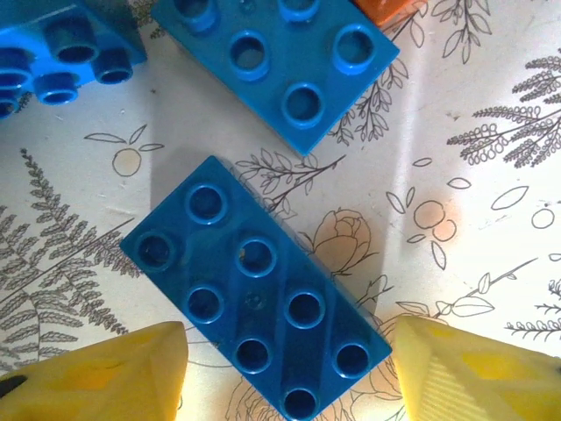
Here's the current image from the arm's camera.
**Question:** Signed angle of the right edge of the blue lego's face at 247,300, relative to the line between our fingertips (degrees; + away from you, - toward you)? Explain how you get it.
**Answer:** Normal (right, down, forward): x=0.03, y=0.04, z=-1.00
Line between the fingertips: x=1.00, y=-0.02, z=-0.02
Result: 3

